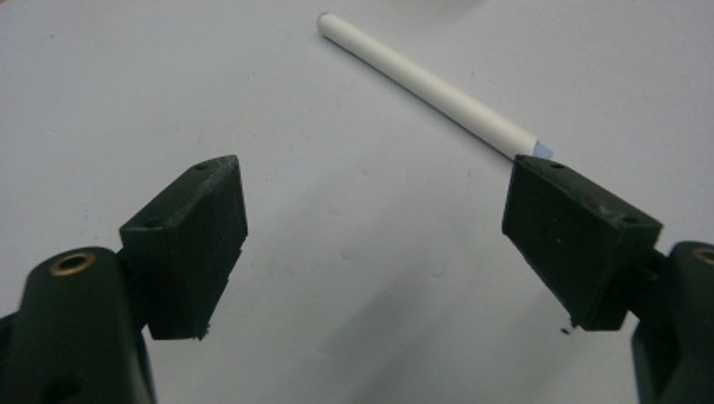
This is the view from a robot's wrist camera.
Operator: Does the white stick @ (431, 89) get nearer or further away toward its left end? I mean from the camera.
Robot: further away
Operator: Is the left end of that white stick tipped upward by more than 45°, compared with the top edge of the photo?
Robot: no
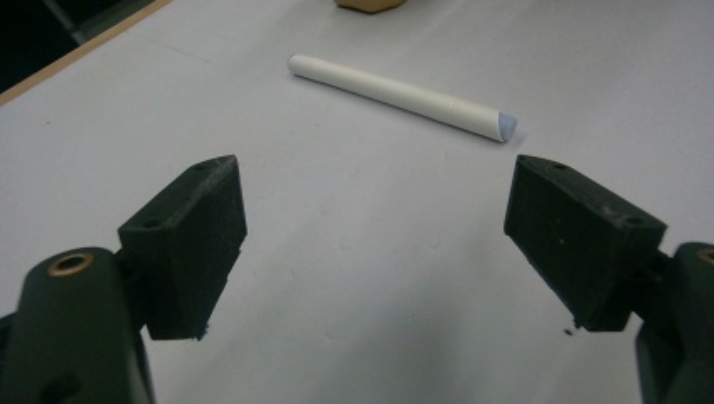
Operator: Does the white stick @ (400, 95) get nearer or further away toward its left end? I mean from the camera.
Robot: further away
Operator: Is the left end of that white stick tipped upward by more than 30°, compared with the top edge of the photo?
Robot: no
